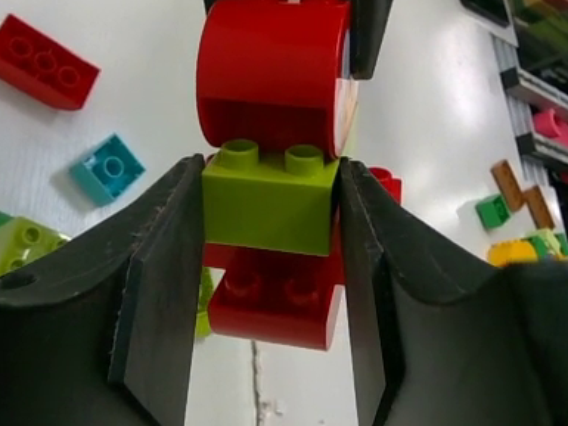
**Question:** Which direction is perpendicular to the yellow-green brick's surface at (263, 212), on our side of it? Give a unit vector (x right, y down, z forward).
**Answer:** x=-0.15, y=0.61, z=-0.78

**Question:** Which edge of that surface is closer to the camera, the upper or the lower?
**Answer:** The upper edge

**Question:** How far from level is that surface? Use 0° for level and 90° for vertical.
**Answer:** 71°

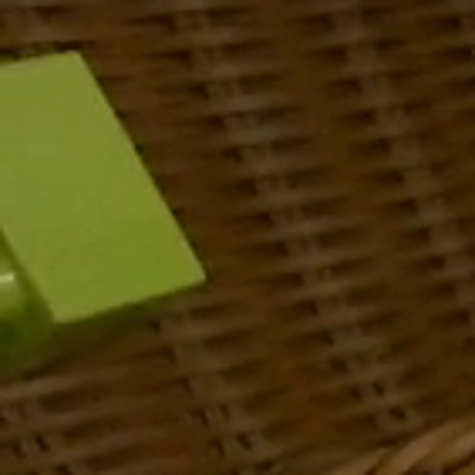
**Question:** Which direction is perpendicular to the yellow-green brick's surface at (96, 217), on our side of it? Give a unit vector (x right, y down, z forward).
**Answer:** x=0.18, y=-0.21, z=-0.96

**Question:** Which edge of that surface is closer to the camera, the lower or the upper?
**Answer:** The lower edge

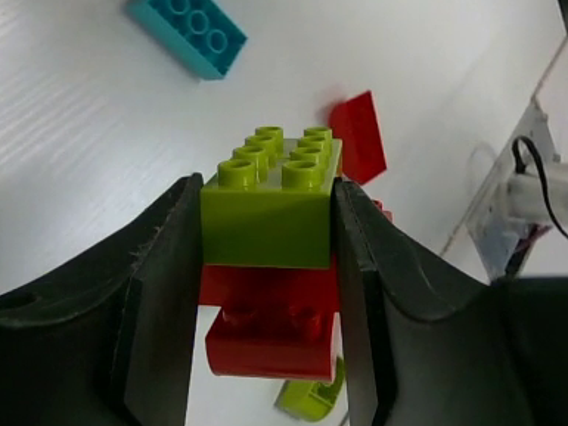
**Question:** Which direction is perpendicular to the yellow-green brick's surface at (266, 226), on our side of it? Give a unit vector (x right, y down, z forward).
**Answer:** x=-0.12, y=0.32, z=-0.94

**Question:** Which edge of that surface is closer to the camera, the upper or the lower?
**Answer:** The upper edge

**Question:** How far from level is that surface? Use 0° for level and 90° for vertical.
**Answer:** 50°

